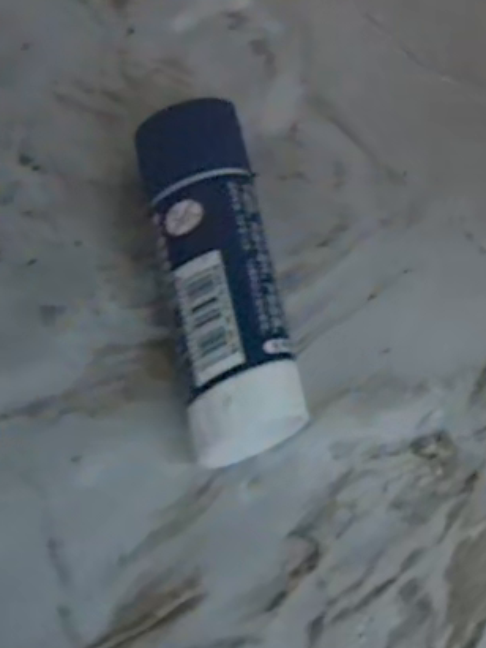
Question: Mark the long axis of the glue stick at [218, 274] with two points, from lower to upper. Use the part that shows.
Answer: [249, 457] and [189, 99]

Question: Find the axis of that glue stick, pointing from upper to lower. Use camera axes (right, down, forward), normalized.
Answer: [0.25, 0.90, -0.35]

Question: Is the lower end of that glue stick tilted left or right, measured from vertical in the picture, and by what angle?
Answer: 9 deg right.

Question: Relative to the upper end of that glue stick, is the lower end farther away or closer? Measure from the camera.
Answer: Closer.

